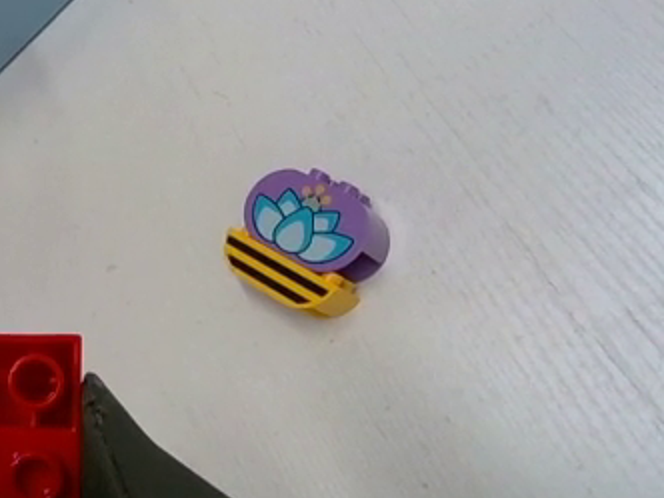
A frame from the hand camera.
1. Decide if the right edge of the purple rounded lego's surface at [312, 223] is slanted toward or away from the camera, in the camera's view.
Toward
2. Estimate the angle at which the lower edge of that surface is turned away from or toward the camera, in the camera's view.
Toward by 16 degrees
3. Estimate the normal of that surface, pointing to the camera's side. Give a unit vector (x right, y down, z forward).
[-0.33, -0.23, -0.92]
